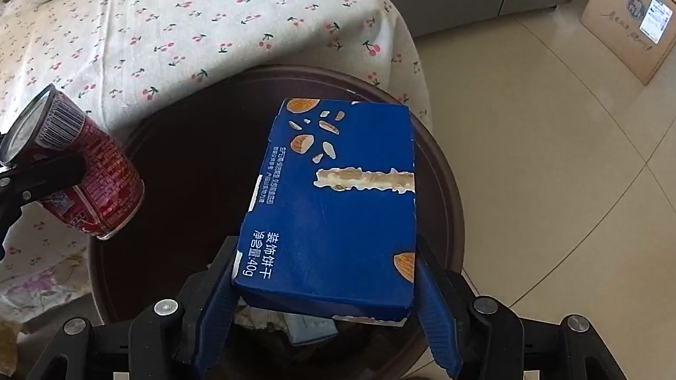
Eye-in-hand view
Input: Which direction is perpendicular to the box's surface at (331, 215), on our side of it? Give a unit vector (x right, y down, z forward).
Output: x=0.02, y=-0.56, z=-0.83
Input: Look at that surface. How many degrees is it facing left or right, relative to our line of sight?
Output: 1 deg right
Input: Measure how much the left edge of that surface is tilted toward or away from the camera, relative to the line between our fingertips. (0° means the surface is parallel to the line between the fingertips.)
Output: 0 deg
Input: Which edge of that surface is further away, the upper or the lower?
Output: The upper edge
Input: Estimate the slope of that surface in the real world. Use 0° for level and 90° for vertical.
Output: 10 deg
